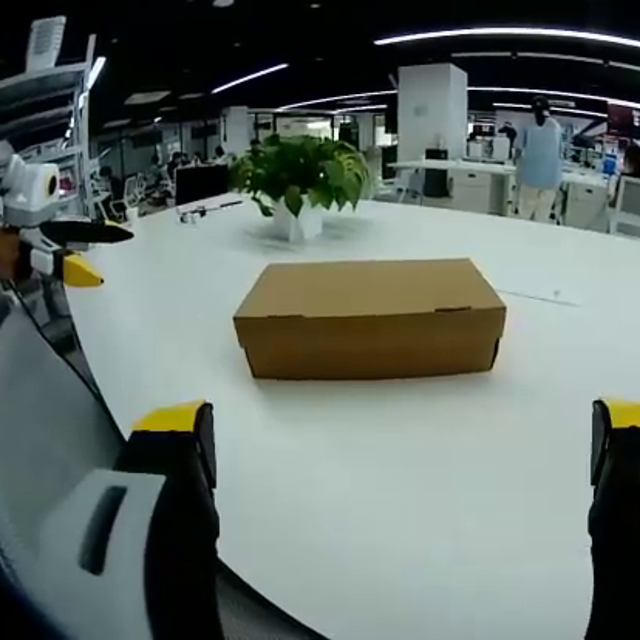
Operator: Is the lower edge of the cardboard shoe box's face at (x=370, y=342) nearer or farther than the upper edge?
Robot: Farther.
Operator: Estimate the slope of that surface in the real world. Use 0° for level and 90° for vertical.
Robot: 87 deg.
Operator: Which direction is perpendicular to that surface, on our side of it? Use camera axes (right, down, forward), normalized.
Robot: x=-0.13, y=0.56, z=-0.82
